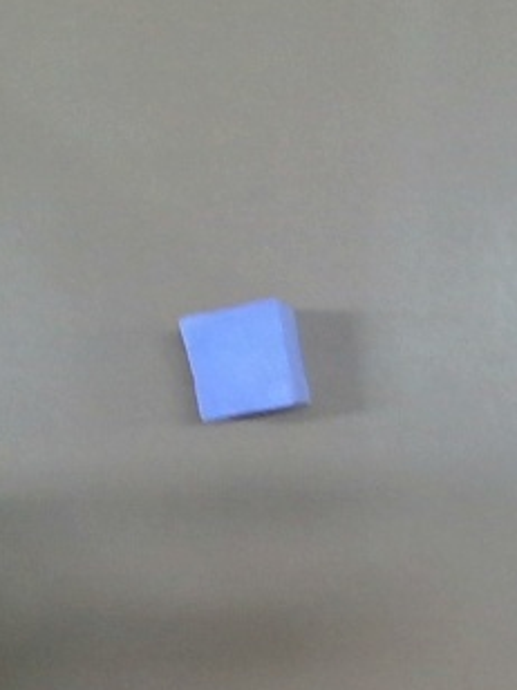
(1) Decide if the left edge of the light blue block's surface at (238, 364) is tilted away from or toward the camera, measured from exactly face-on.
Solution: Away
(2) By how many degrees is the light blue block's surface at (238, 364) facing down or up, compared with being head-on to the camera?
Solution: Up by 1 degree
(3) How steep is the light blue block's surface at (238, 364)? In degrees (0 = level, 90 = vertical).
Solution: 1 degree
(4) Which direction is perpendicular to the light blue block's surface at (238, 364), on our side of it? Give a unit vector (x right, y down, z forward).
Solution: x=-0.20, y=-0.03, z=-0.98
